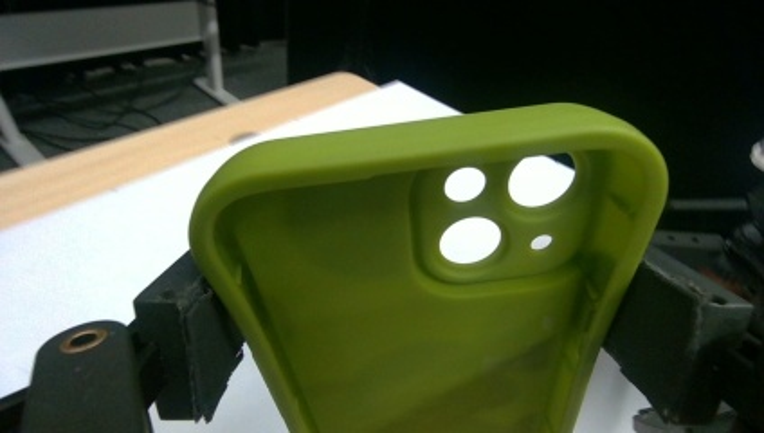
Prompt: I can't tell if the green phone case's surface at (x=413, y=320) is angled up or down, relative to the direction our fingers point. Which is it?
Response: down

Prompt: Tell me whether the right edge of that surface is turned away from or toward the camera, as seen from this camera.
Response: away

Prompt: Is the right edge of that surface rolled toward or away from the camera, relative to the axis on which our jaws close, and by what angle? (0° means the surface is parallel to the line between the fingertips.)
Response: away by 5 deg

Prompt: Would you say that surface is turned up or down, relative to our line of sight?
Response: down

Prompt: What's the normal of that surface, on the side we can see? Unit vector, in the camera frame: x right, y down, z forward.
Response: x=0.09, y=0.48, z=-0.87

